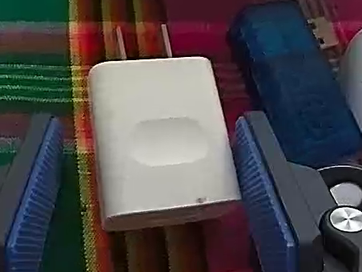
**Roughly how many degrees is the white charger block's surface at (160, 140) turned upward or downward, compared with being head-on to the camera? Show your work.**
Normal (right, down, forward): [0.19, -0.35, -0.92]
Result: 20° upward

